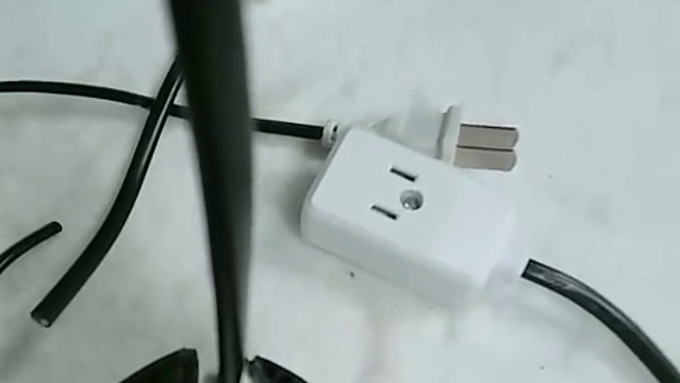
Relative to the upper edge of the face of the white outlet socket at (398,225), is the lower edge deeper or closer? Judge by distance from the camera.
closer
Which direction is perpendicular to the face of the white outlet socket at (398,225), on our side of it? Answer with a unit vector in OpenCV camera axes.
x=0.14, y=-0.51, z=-0.85
